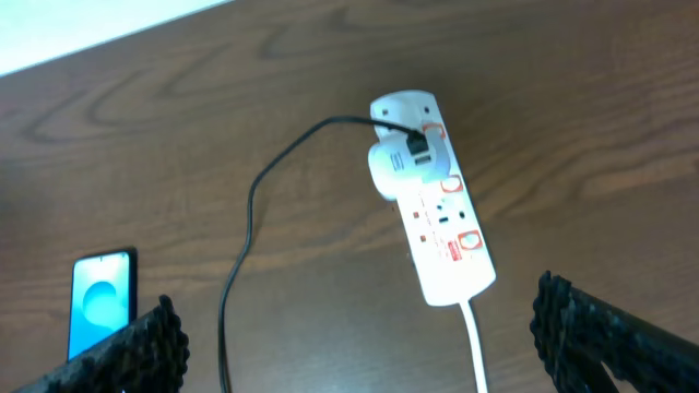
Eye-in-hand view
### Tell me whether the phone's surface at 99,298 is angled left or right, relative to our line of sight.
left

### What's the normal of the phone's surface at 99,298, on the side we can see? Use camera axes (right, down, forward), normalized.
[-0.16, -0.21, -0.96]

